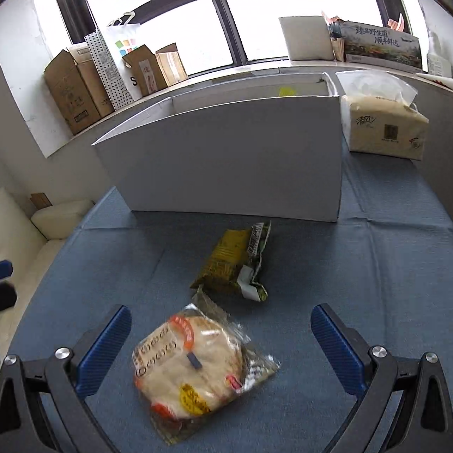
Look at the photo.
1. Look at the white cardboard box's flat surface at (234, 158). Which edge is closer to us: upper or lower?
upper
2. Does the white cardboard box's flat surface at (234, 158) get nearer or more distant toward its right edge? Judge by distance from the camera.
nearer
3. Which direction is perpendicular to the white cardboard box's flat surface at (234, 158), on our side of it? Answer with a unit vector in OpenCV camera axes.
(-0.35, 0.71, -0.62)
